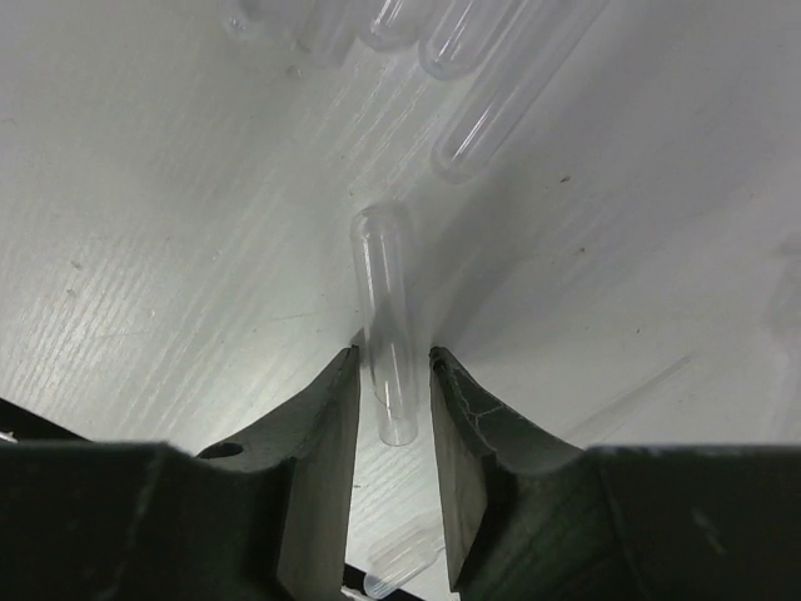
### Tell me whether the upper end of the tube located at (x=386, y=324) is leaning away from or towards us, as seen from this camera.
towards

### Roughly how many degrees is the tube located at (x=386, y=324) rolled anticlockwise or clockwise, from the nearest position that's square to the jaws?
6° anticlockwise

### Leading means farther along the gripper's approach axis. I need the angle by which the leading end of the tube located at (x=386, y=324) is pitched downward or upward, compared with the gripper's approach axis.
69° up

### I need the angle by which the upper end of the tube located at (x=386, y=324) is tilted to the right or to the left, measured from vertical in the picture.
8° left

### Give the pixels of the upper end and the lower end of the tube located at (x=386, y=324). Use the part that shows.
(x=370, y=206) and (x=402, y=445)

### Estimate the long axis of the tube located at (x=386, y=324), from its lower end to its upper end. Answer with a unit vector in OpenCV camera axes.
(-0.10, -0.86, -0.50)

